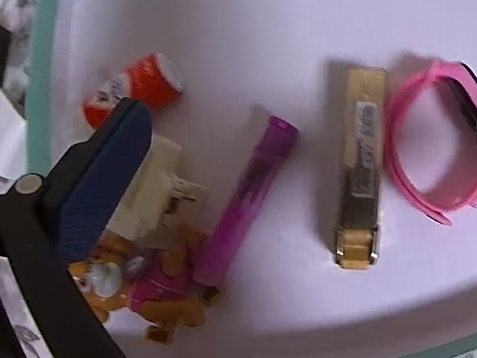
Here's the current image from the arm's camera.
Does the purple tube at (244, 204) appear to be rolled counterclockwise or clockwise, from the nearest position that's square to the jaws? Clockwise
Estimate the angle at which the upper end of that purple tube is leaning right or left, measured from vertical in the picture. 28 deg right
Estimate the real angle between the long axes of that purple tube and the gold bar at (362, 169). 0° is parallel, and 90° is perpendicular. 21 deg
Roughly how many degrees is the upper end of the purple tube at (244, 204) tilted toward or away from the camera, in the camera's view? 8 deg toward
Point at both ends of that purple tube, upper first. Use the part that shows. (286, 121) and (200, 284)
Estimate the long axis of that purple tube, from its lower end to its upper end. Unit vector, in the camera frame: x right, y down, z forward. x=0.46, y=-0.89, z=-0.08
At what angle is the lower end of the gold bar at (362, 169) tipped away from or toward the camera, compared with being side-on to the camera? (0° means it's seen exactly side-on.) 3 deg toward
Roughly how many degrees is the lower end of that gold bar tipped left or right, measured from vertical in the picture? 3 deg left
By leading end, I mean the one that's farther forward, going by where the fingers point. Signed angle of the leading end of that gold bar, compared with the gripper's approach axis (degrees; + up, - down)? 46
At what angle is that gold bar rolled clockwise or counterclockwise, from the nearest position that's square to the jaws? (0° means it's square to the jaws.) 6 deg clockwise
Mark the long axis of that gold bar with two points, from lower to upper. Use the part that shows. (354, 269) and (366, 67)
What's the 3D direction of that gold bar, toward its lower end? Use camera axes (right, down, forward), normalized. x=-0.12, y=0.99, z=0.01
